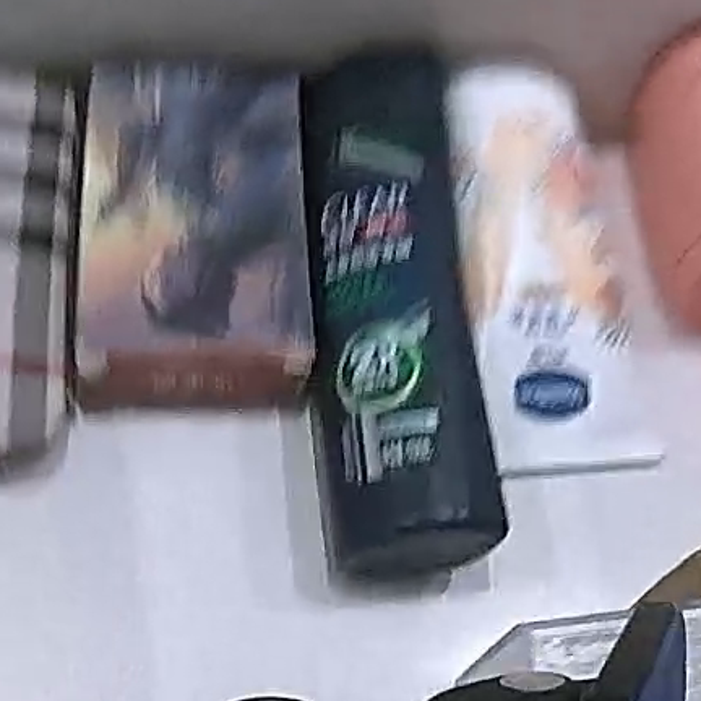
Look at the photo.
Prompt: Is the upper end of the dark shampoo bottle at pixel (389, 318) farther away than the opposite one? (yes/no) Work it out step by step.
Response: Ends: upper (362, 53); lower (429, 582)
Axis, lower to upper (right, down, forward): x=-0.10, y=-0.89, z=0.45
Result: yes

